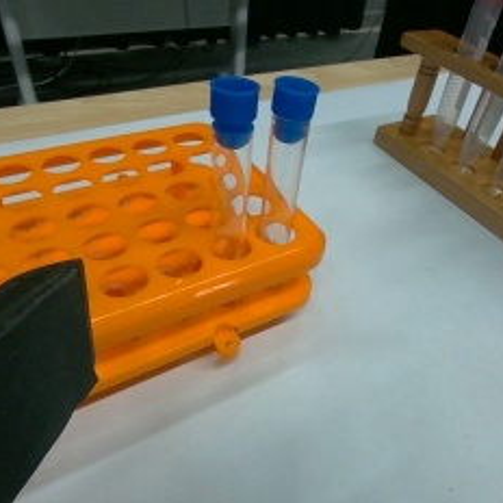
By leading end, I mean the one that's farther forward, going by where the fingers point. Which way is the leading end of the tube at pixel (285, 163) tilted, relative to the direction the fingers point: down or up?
Down

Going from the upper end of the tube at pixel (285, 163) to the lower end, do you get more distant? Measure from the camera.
Yes

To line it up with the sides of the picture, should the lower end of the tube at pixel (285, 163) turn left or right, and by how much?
Turn it 7 deg right

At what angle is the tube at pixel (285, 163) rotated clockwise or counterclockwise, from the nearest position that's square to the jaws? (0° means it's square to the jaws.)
6 deg clockwise

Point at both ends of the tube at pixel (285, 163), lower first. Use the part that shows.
(275, 244) and (296, 77)

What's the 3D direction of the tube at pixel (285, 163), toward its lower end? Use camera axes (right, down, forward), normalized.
x=-0.06, y=0.75, z=0.66

